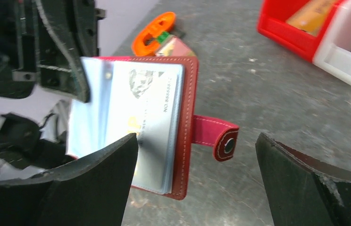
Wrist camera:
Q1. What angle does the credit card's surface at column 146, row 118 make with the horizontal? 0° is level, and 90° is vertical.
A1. 28°.

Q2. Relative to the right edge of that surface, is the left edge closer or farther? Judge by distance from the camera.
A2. Farther.

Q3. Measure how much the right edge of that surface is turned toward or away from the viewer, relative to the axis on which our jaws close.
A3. 23° toward.

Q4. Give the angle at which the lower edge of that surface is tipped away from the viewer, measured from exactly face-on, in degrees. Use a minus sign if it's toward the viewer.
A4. -2

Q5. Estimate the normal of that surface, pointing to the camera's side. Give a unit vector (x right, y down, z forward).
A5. [-0.49, -0.05, -0.87]

